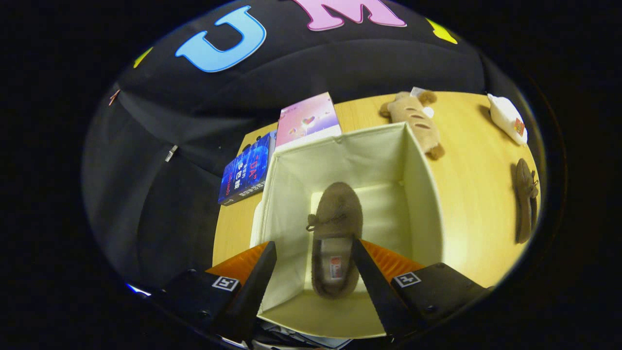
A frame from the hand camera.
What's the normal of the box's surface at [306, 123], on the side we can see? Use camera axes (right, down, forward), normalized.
(-0.49, -0.41, -0.77)
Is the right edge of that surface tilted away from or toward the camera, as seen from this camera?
Toward the camera
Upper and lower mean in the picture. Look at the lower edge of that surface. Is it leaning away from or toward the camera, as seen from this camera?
Toward the camera
